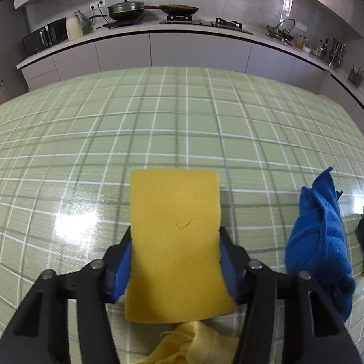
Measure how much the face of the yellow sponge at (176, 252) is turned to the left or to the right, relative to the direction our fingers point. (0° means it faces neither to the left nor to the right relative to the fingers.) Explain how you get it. Normal (right, down, forward): [0.08, -0.39, -0.92]
Fingers: [-0.05, -0.24, 0.97]
Result: right by 2°
